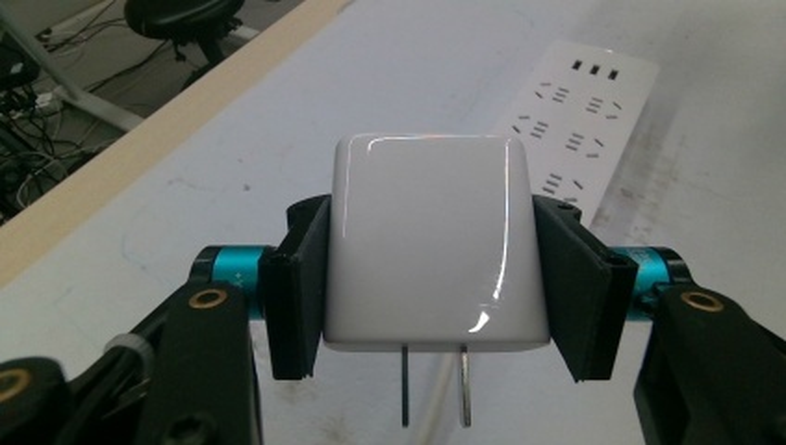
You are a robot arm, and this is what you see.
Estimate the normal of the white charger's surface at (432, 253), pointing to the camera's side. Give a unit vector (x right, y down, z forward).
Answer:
x=-0.04, y=-0.35, z=-0.94
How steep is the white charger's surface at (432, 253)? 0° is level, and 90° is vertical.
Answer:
14 degrees
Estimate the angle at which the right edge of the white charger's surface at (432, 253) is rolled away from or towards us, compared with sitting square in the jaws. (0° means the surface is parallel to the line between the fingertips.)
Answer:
2 degrees towards
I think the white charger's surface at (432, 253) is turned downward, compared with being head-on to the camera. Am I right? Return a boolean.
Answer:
False
